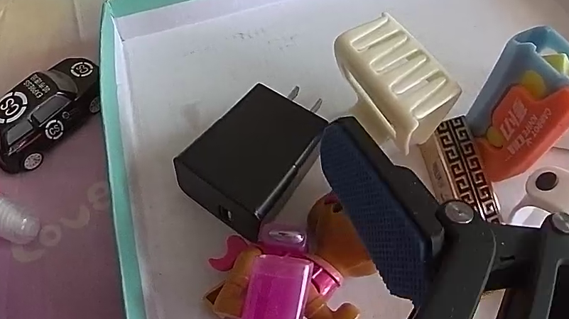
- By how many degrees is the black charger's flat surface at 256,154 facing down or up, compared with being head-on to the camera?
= 32 deg up.
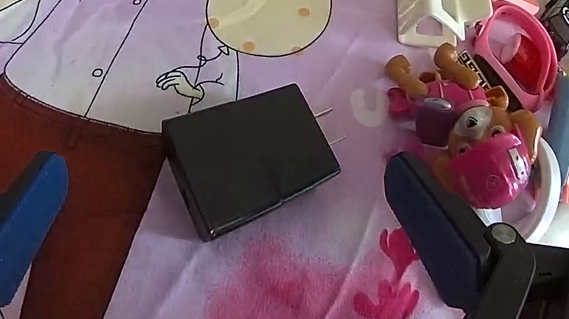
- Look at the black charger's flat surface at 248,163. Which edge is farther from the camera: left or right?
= The right edge.
